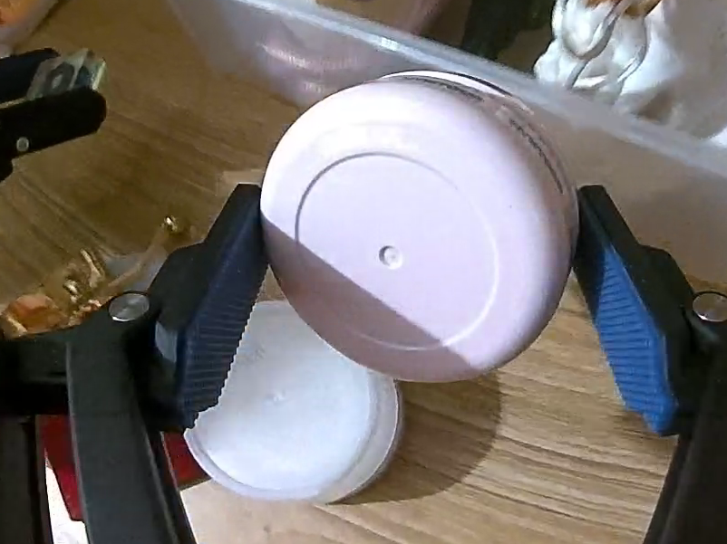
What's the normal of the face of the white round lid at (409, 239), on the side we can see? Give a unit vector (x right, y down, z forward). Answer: (-0.47, 0.40, -0.79)
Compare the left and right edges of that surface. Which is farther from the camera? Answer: left
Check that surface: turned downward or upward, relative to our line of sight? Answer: down
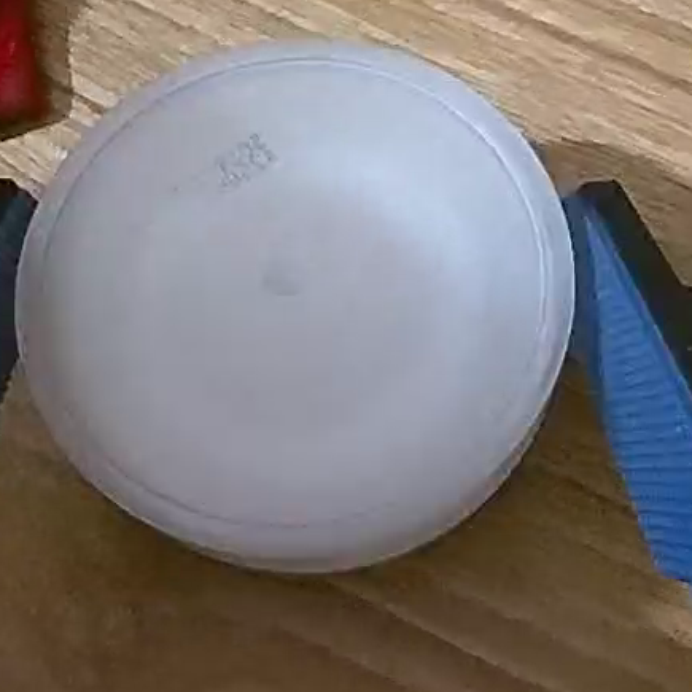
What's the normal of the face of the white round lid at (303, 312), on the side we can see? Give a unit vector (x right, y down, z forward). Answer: (-0.12, -0.31, -0.94)
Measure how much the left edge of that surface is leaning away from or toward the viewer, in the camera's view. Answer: away by 10 deg
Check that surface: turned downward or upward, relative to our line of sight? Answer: up
